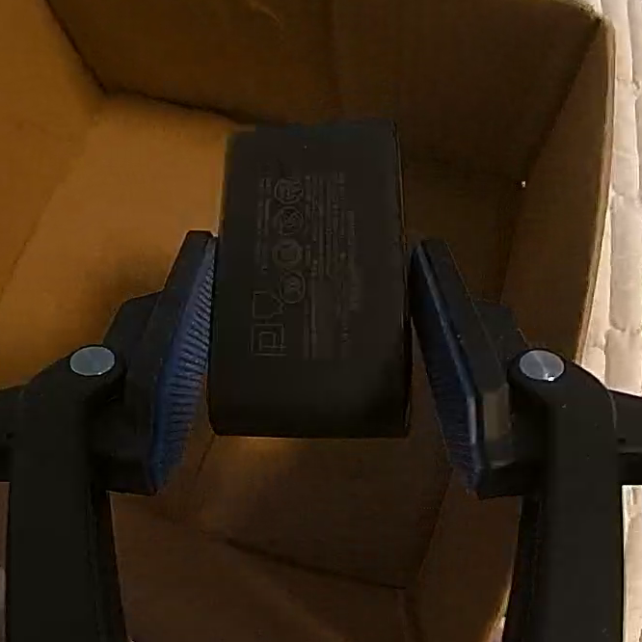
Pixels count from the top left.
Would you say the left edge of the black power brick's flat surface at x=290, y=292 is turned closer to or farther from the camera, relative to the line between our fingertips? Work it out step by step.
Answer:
Normal (right, down, forward): (-0.13, -0.18, -0.98)
Line between the fingertips: (1.00, 0.00, 0.01)
Result: Farther.
